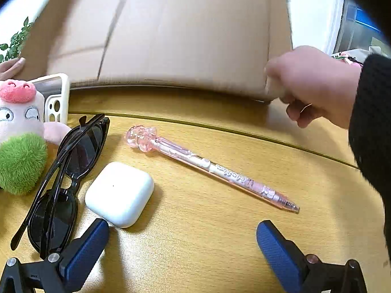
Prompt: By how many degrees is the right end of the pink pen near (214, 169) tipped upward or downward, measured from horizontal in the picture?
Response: 24° down

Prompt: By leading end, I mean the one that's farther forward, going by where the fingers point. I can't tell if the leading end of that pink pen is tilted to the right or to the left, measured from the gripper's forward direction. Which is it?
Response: left

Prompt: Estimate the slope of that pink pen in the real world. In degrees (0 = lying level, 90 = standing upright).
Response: 3°

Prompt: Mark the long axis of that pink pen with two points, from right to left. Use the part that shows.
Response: (299, 210) and (126, 131)

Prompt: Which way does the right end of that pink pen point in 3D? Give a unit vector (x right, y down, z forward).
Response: (0.90, 0.38, -0.20)

